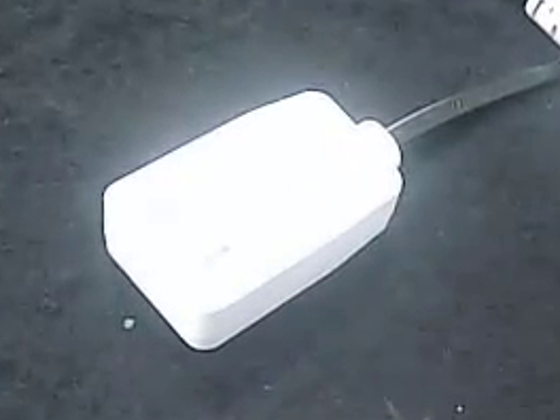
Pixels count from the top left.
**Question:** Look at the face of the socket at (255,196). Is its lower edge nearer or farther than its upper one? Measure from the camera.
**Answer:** nearer

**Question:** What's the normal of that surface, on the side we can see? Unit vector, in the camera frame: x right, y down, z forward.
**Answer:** (0.08, -0.48, -0.87)

